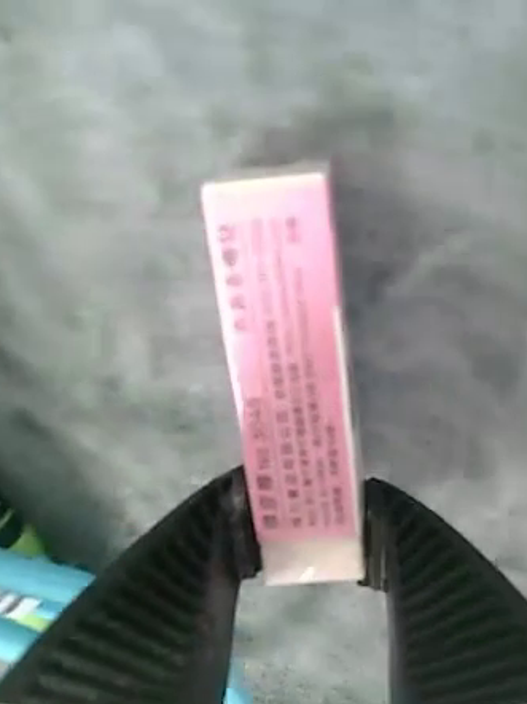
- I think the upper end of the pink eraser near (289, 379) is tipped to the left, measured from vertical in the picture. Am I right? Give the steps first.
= Ends: upper (256, 170); lower (321, 586)
Result: Yes.
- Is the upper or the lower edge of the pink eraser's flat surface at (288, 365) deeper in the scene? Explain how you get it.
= Normal (right, down, forward): [-0.14, 0.36, -0.92]
Result: Lower.
